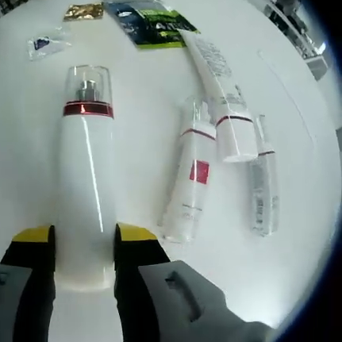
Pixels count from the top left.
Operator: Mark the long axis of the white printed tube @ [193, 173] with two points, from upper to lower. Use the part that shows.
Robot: [199, 102] and [175, 242]
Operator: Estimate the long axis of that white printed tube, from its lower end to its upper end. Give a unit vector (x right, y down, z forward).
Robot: (0.19, -0.95, 0.23)
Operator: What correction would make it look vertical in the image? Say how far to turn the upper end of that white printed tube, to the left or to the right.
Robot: Turn it to the left by 10°.
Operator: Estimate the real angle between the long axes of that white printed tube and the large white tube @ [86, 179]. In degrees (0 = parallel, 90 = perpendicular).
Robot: 17°.
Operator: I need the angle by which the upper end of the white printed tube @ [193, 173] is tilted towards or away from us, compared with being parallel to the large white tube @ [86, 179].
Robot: Away from us by 8°.
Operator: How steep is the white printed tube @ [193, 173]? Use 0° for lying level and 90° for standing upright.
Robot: 1°.
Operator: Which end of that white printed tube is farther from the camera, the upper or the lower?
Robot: The upper end.
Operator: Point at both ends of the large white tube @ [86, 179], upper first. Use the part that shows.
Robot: [88, 66] and [83, 290]
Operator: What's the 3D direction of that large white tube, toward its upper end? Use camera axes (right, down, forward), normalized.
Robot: (-0.08, -0.99, 0.14)
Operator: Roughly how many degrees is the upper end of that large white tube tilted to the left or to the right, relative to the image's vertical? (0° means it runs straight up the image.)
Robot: To the right by 1°.
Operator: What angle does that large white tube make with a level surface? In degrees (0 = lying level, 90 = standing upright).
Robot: 1°.
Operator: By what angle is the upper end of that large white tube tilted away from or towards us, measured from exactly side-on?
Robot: Away from us by 10°.
